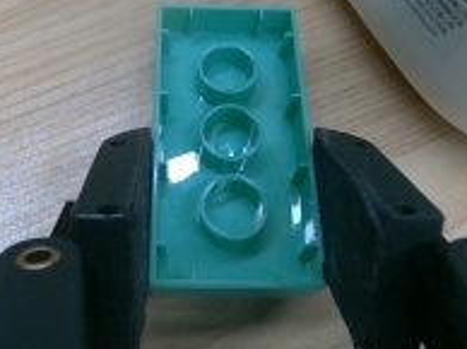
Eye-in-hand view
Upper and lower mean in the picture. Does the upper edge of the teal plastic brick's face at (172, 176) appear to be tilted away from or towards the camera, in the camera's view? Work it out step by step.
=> Normal (right, down, forward): (0.12, -0.38, -0.92)
Result: Away from the camera
